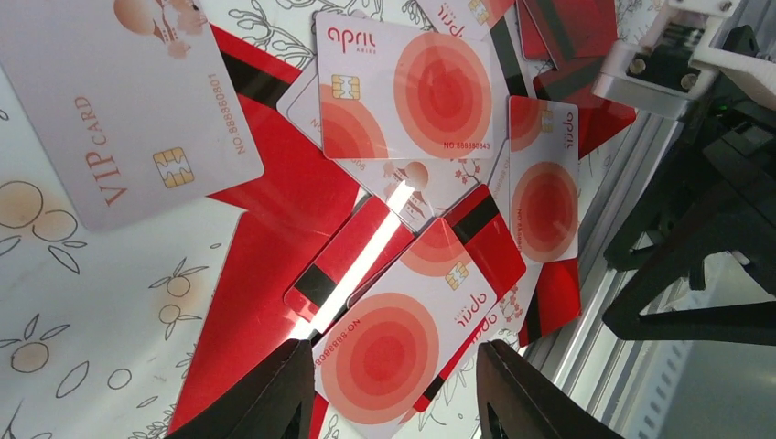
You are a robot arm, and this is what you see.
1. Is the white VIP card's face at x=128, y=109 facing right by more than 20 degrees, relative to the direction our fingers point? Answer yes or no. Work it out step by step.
Normal (right, down, forward): x=0.48, y=0.06, z=-0.88
Fingers: x=0.02, y=-0.42, z=0.91
Result: yes
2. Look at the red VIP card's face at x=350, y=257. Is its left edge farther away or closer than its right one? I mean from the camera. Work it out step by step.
Normal (right, down, forward): x=0.48, y=0.05, z=-0.88
Result: closer
